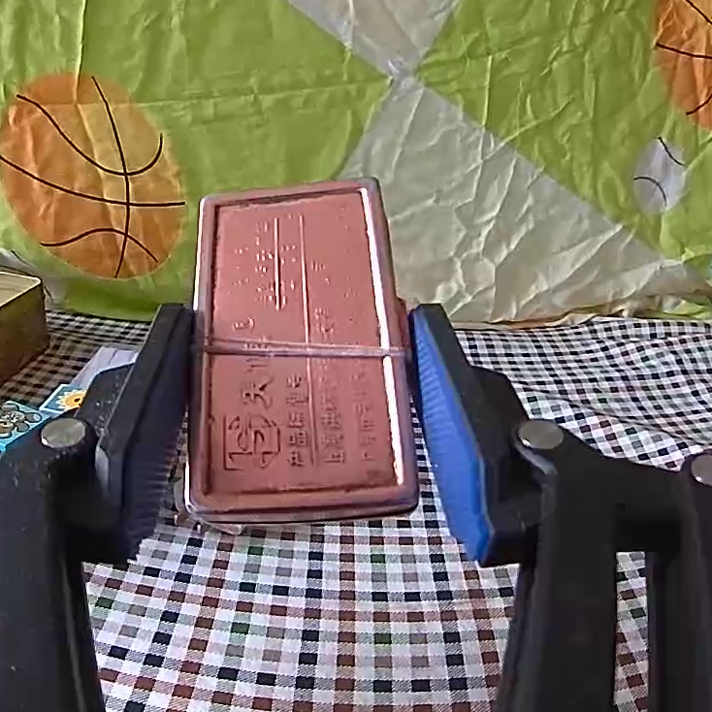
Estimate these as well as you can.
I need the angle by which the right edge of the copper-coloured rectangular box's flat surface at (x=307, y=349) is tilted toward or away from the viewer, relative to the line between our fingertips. Toward by 7°
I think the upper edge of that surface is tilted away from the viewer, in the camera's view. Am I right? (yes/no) Yes
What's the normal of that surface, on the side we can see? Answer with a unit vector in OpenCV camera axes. (-0.03, -0.36, -0.93)
